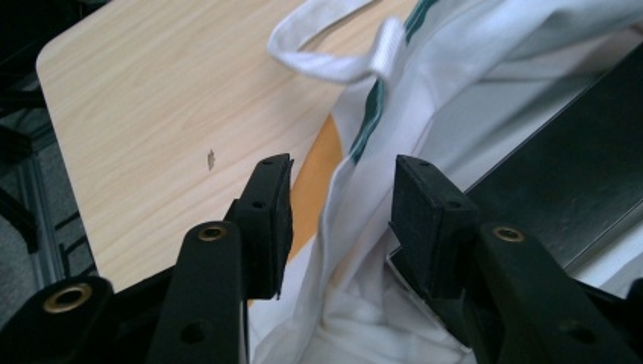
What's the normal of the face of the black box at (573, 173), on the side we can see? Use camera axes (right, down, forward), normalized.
[-0.16, -0.26, -0.95]
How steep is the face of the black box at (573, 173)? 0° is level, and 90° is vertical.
3°
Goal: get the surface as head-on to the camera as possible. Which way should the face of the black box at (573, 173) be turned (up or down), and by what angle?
turn it down by 19°
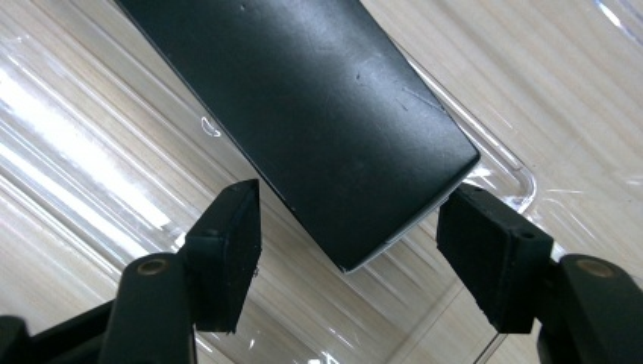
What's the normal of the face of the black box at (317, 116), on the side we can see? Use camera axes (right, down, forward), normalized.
[0.06, 0.01, -1.00]
